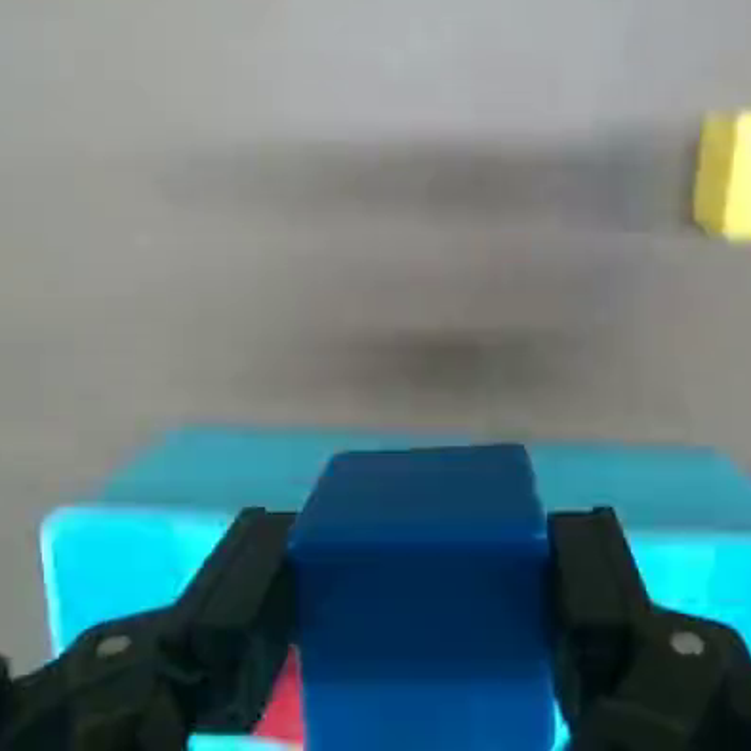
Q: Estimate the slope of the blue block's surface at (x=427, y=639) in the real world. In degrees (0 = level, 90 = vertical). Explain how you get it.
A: Normal (right, down, forward): [-0.13, 0.28, -0.95]
Up: [-0.11, 0.37, -0.92]
Result: 6°.
